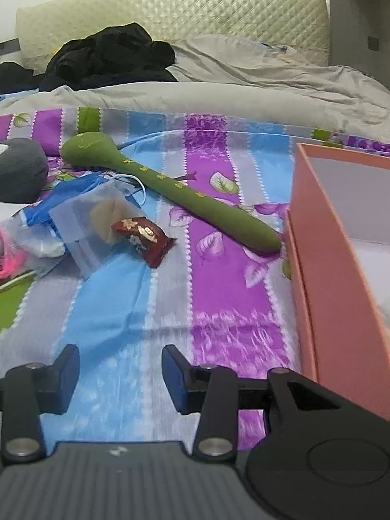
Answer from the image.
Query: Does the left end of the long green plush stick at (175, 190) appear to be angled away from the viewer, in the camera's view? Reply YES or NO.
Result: YES
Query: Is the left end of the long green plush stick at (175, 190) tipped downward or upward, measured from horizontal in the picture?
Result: up
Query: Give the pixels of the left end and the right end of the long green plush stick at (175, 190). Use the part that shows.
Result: (67, 136) and (278, 252)
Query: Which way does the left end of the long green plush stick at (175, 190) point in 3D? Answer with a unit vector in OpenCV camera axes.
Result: (-0.70, -0.51, 0.50)
